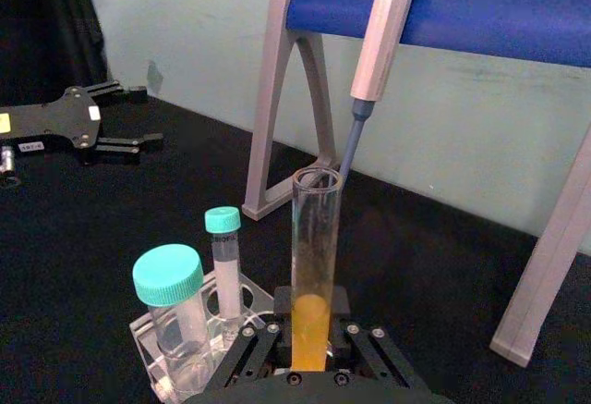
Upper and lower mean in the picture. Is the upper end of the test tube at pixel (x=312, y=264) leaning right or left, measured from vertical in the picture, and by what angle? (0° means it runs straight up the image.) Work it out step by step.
Ends: upper (x=317, y=167); lower (x=307, y=371)
Result: right by 3°
